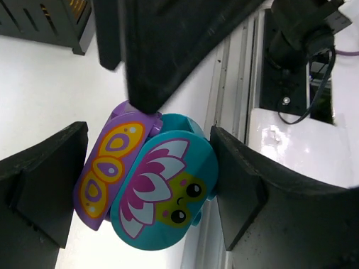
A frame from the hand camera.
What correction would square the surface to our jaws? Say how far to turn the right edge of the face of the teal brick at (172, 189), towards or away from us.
turn it towards us by 5°
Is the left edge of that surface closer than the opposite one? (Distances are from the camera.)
yes
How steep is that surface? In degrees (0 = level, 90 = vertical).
31°
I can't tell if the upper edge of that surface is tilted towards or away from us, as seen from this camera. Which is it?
towards
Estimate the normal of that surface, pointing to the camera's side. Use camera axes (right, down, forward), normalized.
x=0.16, y=0.23, z=-0.96
